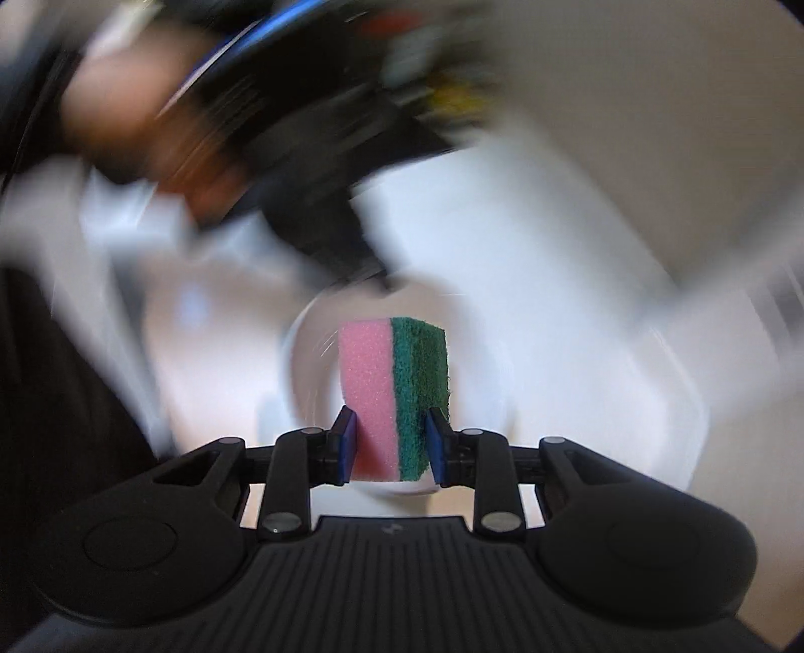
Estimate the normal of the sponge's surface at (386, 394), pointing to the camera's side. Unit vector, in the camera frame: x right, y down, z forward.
x=-0.13, y=-0.12, z=-0.98
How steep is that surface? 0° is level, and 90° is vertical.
30°
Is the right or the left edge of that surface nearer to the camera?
the right edge
